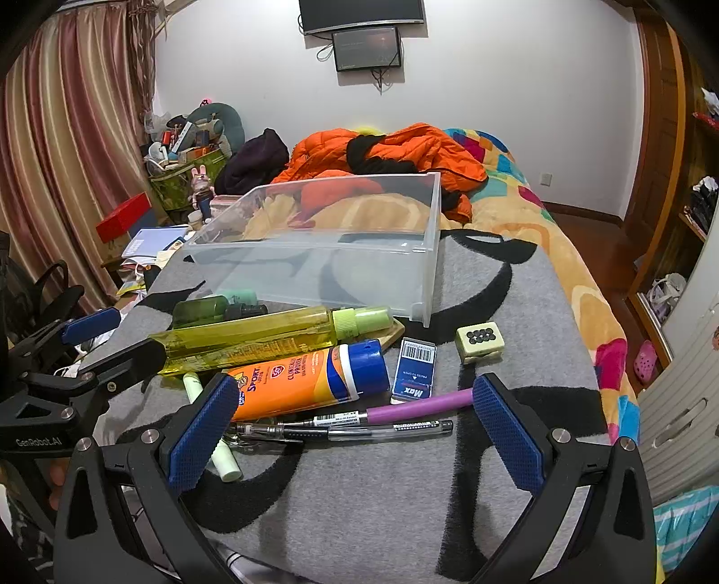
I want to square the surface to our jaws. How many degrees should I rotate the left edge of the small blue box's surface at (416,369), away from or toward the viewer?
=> turn it 2° away from the viewer
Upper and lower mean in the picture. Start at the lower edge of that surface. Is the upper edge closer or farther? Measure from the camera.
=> farther
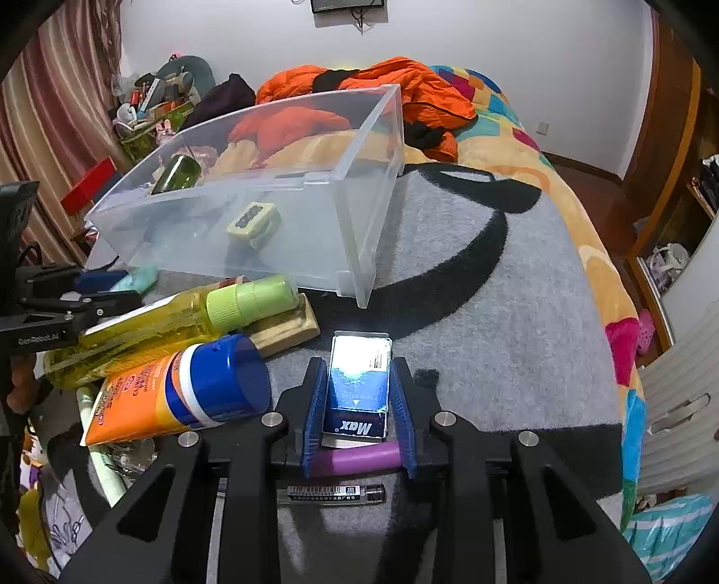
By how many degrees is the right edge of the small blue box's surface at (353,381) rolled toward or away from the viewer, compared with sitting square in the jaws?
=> 7° toward
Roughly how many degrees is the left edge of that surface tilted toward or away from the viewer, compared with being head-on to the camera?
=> 7° away
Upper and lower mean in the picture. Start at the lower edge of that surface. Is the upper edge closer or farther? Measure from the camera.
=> farther
